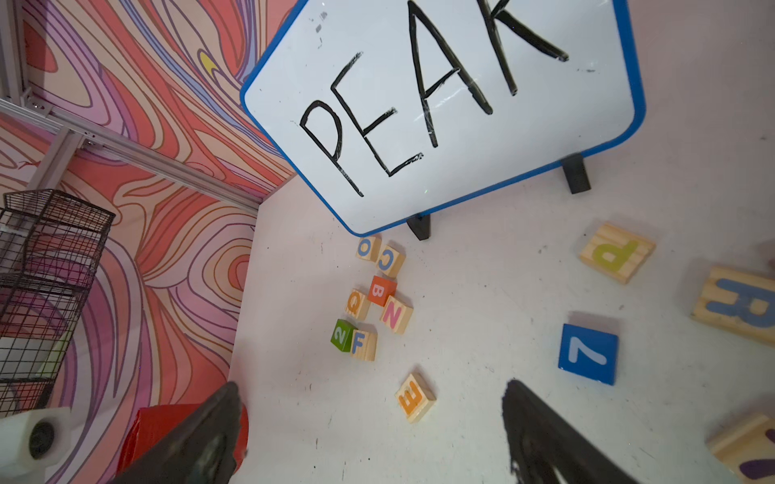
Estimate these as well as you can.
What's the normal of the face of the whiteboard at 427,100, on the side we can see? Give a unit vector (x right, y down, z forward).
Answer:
x=-0.32, y=0.70, z=-0.64
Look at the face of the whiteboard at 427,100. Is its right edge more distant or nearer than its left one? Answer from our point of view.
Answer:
nearer
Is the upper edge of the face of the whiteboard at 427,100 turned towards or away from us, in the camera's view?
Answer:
towards
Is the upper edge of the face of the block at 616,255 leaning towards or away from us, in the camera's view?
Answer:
away
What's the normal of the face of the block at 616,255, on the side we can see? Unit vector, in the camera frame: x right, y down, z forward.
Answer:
x=-0.65, y=-0.30, z=-0.70
